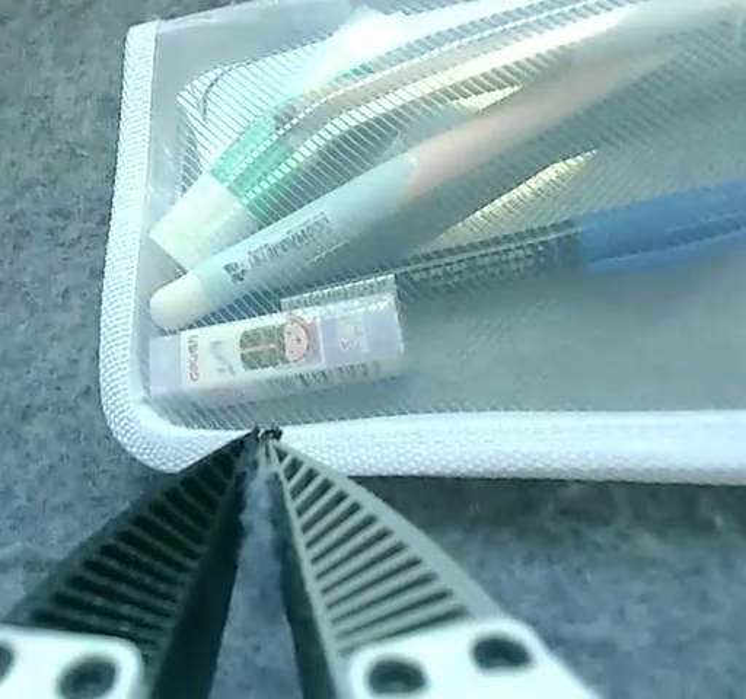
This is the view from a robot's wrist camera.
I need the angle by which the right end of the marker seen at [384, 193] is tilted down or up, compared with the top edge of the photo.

28 deg up

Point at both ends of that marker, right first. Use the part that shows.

[667, 40] and [153, 318]

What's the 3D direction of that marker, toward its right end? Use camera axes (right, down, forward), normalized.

(0.89, -0.46, 0.00)

